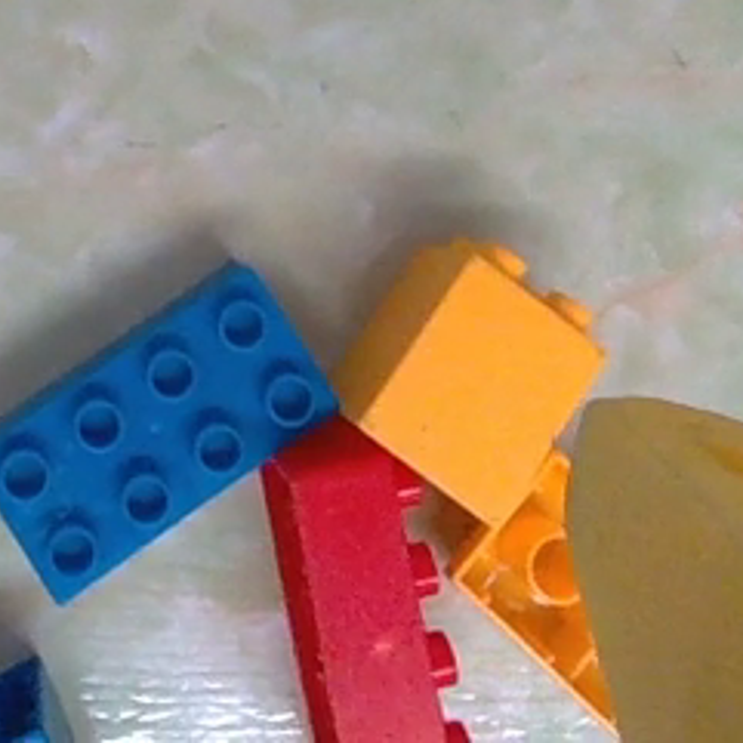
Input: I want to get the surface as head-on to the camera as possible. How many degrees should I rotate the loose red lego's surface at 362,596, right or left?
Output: turn it 12° left
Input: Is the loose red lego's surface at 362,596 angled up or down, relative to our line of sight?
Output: down
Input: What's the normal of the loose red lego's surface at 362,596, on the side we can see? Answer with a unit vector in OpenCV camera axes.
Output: x=0.22, y=0.18, z=-0.96
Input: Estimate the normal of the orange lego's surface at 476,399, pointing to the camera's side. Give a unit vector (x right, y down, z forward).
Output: x=0.25, y=0.14, z=-0.96
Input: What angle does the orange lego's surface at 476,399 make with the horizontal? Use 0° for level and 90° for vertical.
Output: 2°
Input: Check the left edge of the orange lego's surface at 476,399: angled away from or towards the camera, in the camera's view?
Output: towards the camera
